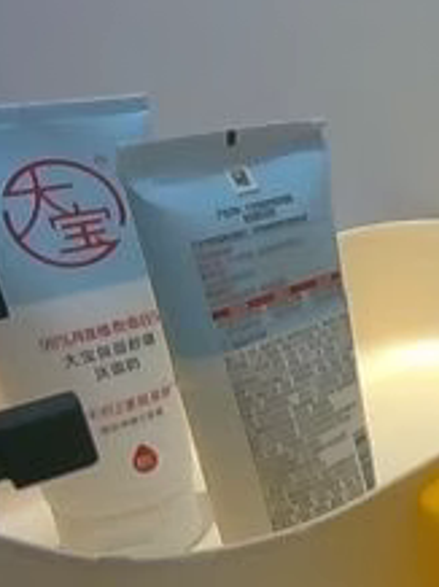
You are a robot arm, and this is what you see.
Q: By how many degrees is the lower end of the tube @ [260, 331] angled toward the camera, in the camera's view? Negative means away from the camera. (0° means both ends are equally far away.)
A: -8
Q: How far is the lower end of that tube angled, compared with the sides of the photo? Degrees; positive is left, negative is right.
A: -11
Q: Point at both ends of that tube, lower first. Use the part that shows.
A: [298, 529] and [221, 124]
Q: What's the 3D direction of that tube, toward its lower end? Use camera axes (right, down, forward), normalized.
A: (0.15, 0.98, 0.09)
